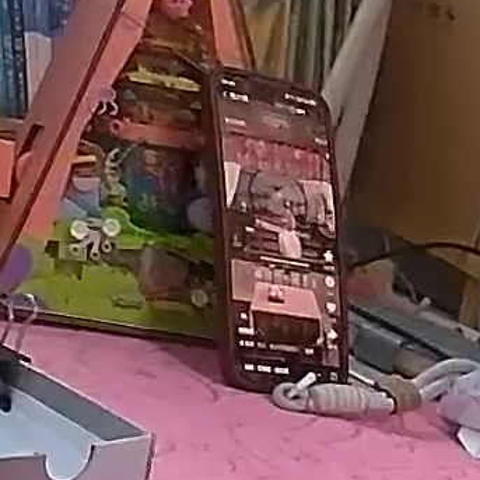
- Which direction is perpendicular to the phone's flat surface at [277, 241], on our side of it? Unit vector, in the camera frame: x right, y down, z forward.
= [0.53, -0.18, -0.83]
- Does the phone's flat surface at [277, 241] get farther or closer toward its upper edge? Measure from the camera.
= farther
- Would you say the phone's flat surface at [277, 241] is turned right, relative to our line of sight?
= yes
